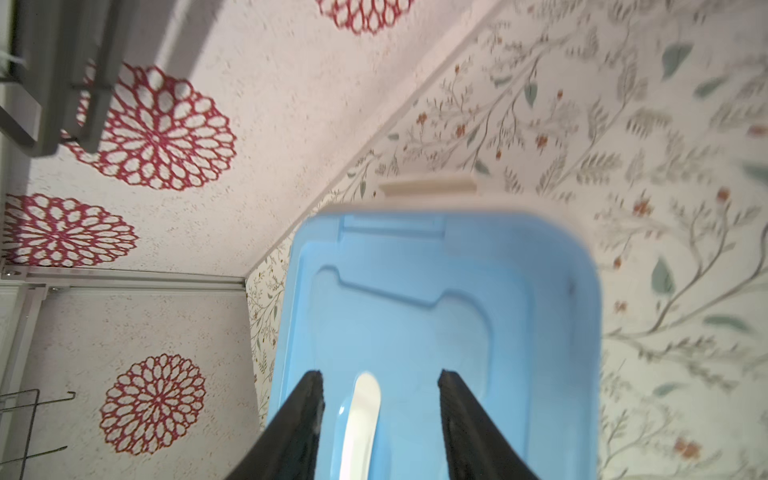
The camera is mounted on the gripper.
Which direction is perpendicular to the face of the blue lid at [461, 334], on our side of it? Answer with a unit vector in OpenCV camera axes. [-0.62, -0.15, -0.77]
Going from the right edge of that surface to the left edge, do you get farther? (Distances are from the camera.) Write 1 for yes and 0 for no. 1
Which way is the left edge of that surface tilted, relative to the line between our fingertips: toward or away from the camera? Away from the camera
